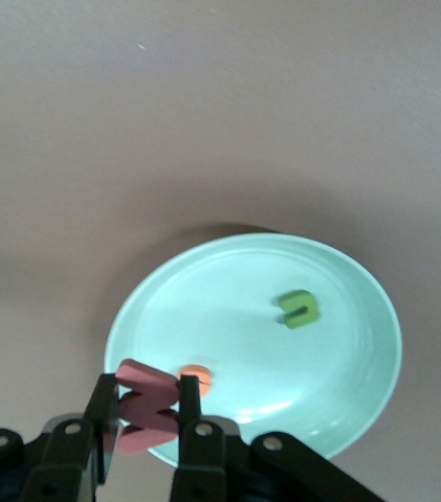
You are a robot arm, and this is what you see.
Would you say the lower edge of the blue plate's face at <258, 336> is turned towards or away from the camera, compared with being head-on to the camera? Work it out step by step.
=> Normal (right, down, forward): [0.10, 0.36, -0.93]
Result: Away from the camera.
